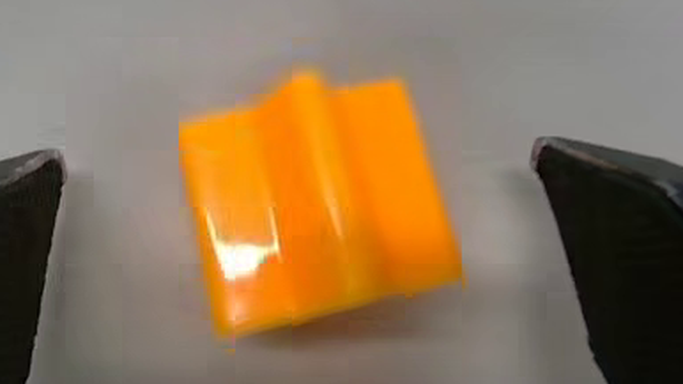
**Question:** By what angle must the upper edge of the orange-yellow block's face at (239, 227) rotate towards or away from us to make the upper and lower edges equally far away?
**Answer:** Turn it towards us by 12 degrees.

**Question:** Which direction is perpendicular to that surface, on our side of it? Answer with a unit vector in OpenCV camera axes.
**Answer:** [0.07, -0.26, -0.96]

